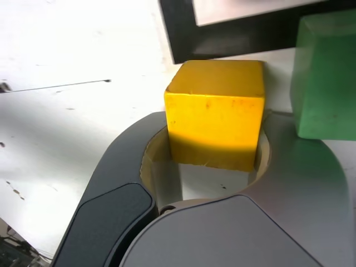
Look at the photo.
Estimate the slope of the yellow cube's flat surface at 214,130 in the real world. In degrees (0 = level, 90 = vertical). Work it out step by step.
Normal (right, down, forward): [-0.28, 0.54, -0.79]
Up: [-0.31, 0.58, -0.75]
Result: 4 deg.

